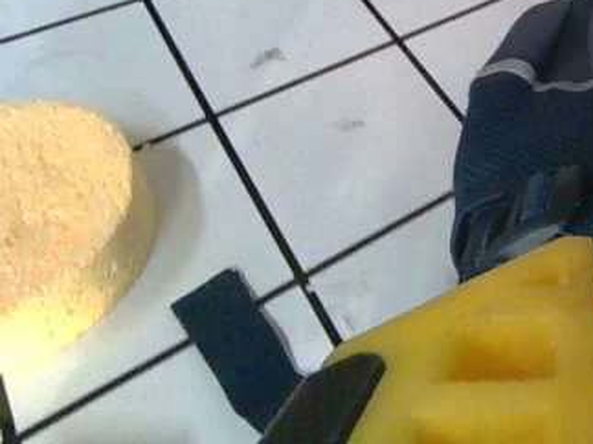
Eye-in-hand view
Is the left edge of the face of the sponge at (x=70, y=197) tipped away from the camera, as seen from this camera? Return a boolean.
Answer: True
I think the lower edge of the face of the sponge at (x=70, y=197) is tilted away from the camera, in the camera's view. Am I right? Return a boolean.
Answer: False
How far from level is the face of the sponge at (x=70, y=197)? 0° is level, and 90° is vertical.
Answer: 1 deg
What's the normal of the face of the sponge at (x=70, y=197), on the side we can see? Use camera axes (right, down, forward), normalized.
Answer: (-0.13, -0.51, -0.85)
